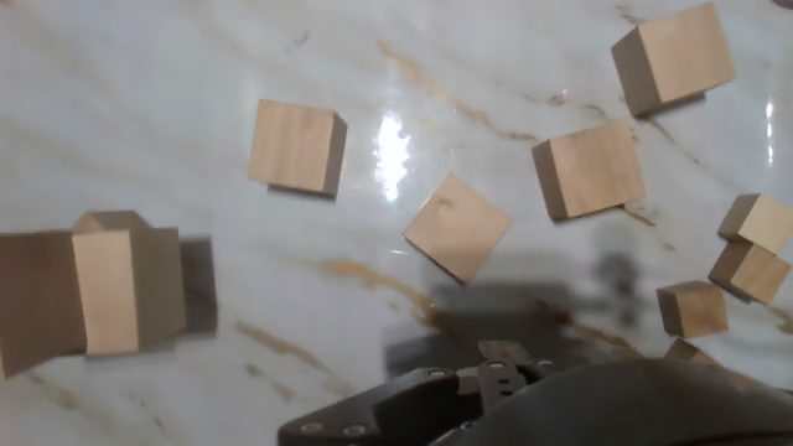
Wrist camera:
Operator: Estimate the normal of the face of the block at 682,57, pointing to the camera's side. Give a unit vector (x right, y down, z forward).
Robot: (-0.04, 0.01, -1.00)
